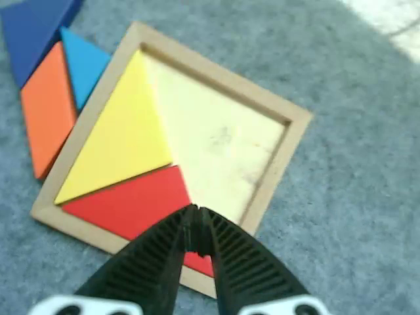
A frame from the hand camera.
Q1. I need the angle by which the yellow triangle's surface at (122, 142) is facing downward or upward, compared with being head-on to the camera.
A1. 6° up

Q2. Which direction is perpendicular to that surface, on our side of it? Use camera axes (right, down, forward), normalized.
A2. (0.04, -0.05, -1.00)

